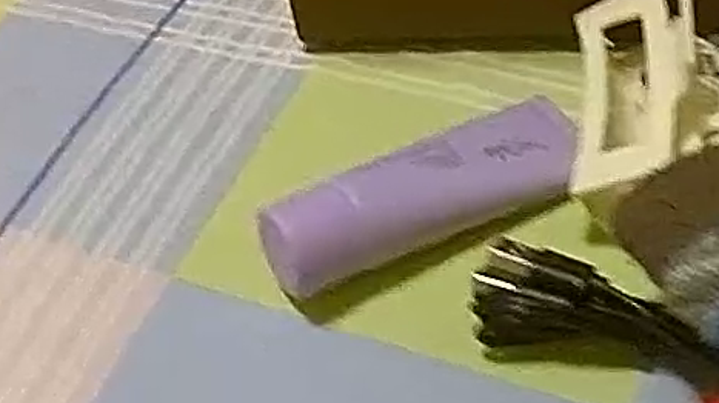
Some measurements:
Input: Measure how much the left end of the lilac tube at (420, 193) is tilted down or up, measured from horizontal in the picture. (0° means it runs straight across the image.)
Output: down by 22°
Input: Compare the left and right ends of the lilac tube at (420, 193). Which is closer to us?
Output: the left end
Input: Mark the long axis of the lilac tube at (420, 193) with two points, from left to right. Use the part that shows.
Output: (265, 256) and (576, 133)
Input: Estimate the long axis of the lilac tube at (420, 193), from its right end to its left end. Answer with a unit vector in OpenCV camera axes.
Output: x=-0.91, y=0.35, z=-0.22
